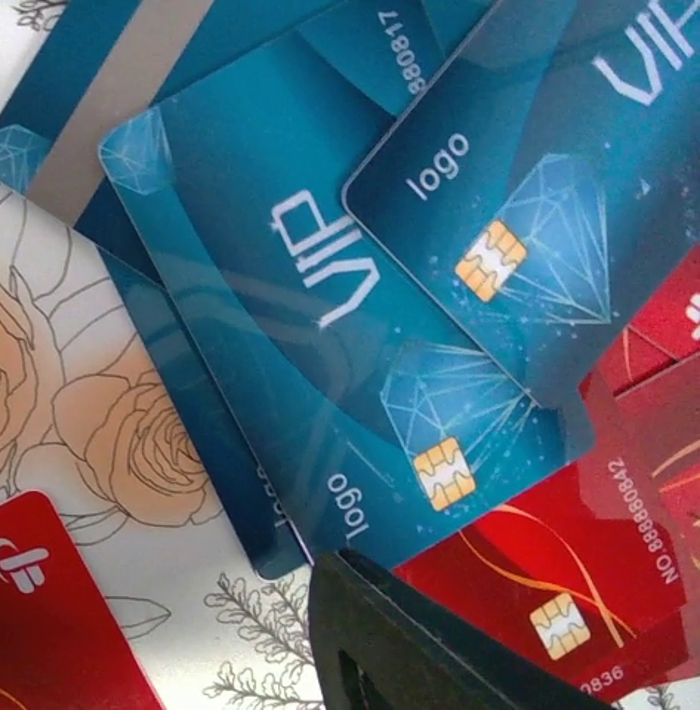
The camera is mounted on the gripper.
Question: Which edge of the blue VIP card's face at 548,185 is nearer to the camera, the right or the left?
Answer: Left.

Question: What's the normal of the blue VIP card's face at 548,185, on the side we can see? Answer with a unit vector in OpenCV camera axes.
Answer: x=0.52, y=0.13, z=-0.85

